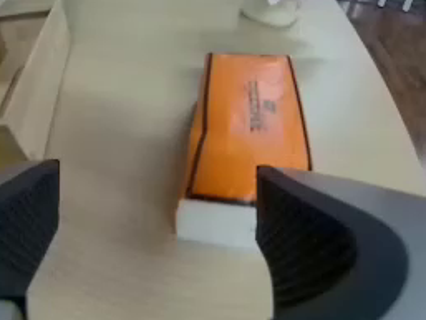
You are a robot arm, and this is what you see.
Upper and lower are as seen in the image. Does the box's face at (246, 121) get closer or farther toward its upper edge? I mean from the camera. farther
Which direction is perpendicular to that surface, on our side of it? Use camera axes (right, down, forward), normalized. x=0.06, y=-0.47, z=-0.88
